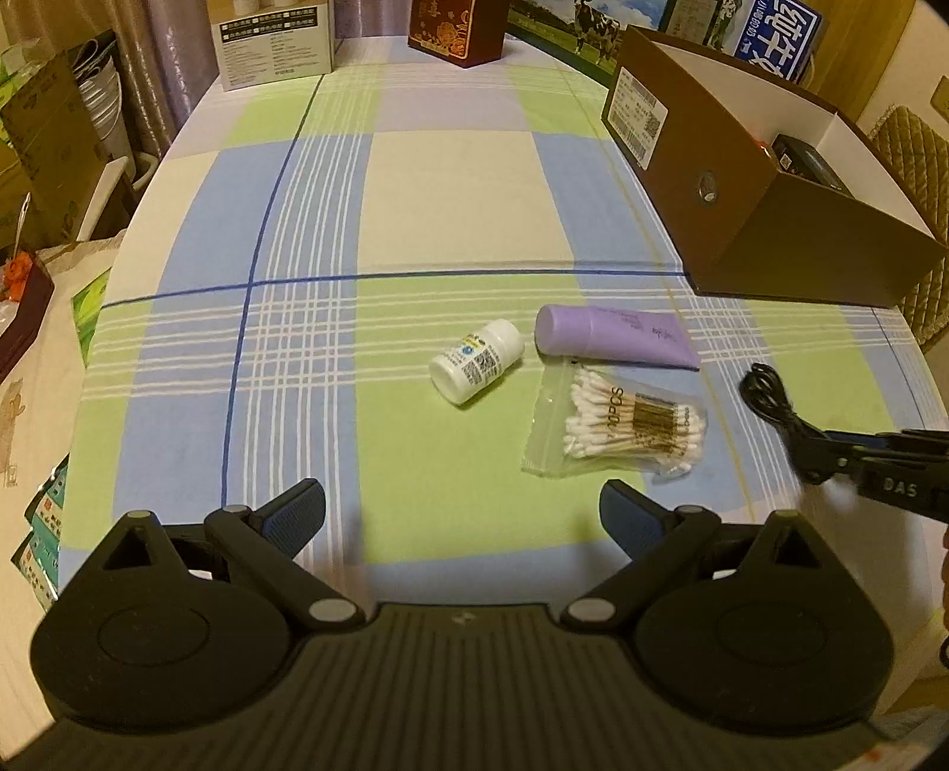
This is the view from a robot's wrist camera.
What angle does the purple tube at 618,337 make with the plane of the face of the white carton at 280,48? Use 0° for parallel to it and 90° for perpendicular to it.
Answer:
8°
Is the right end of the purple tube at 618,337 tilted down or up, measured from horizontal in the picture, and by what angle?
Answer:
7° down
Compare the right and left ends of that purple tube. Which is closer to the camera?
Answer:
Left
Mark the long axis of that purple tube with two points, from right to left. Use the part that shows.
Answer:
701,348 and 534,328
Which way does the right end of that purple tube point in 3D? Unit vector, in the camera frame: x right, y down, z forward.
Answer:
x=0.97, y=0.06, z=0.26
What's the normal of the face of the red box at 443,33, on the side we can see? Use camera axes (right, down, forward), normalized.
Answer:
x=-0.68, y=0.62, z=-0.39
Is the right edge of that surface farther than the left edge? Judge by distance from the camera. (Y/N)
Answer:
N
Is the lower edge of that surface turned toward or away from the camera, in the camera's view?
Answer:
Away
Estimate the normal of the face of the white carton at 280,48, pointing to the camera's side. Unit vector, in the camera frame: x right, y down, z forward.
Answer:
x=0.21, y=0.89, z=-0.40
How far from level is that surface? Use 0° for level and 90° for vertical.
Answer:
89°
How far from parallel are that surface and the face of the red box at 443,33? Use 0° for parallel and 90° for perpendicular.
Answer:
55°
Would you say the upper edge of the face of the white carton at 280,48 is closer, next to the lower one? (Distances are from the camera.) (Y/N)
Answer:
Y
